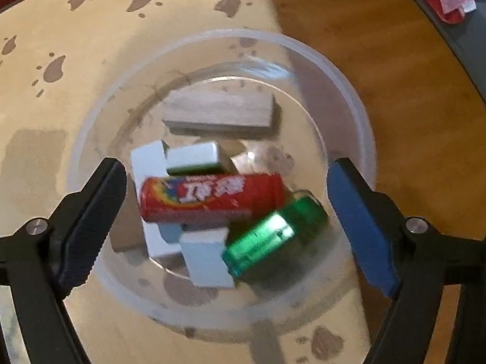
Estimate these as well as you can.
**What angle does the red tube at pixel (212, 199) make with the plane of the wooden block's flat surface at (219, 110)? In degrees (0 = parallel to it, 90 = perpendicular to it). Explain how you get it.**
Ends: right (286, 195); left (139, 200)
Axis, left to right (right, down, forward): [1.00, -0.05, 0.00]
Other normal: [-0.21, -0.29, -0.93]
Result: 11 deg

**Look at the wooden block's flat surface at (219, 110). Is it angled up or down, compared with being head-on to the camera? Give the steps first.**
Normal (right, down, forward): [-0.21, -0.29, -0.93]
Result: up

